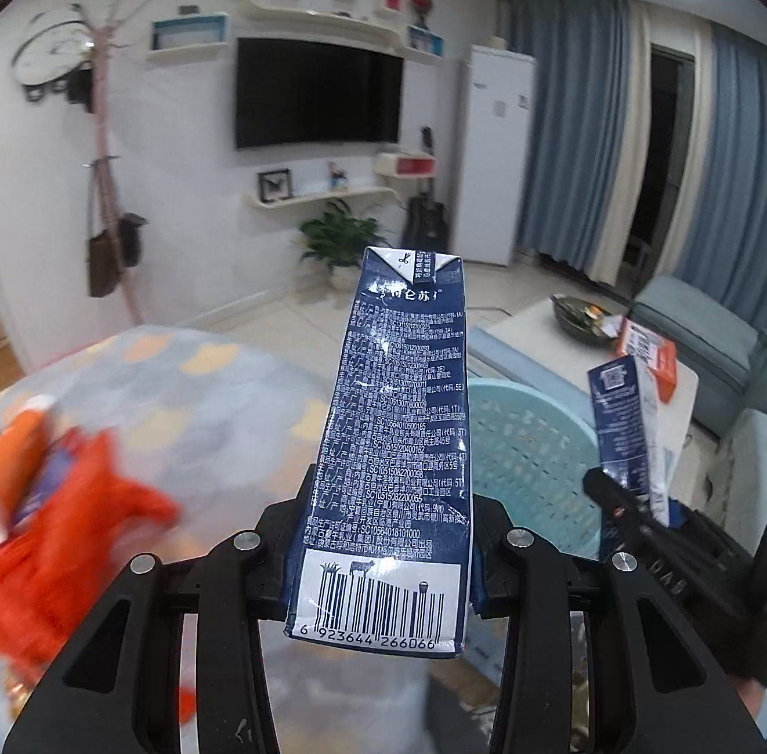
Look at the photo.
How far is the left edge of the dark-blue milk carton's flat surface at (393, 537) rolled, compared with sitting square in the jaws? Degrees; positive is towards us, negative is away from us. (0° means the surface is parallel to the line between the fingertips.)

-2

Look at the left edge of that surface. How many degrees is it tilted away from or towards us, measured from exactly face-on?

0°

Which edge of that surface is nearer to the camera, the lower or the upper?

the lower edge

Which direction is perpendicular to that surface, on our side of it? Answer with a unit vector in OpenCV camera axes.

(-0.03, -0.63, -0.78)

